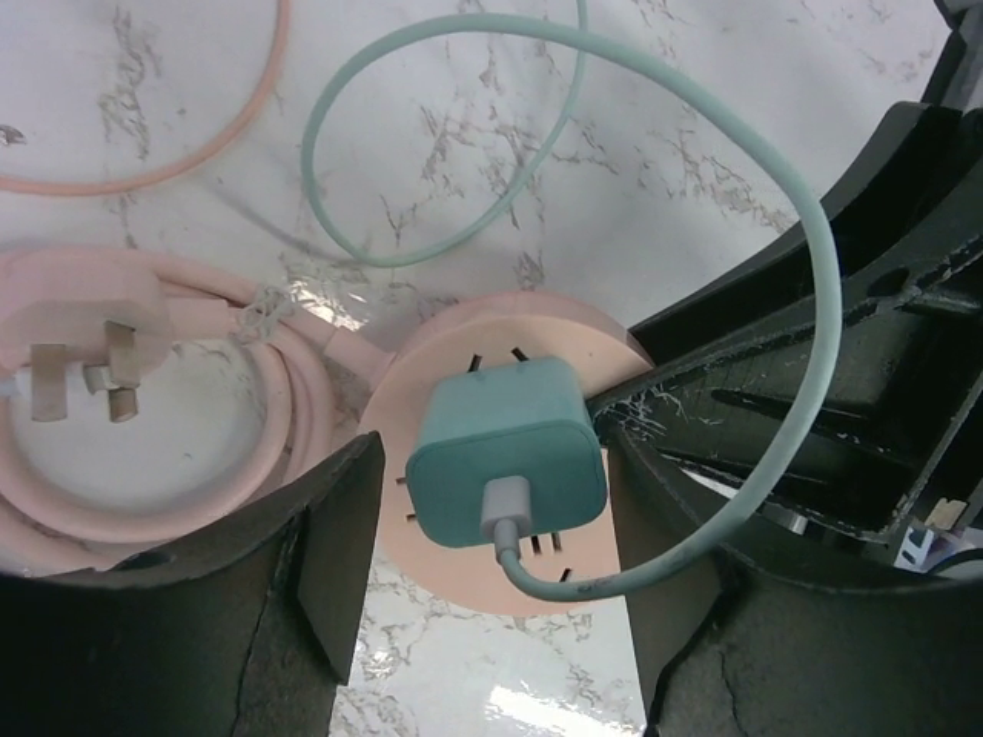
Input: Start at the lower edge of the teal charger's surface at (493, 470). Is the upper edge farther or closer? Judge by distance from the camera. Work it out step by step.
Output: Normal (right, down, forward): (-0.04, 0.21, -0.98)
Result: closer
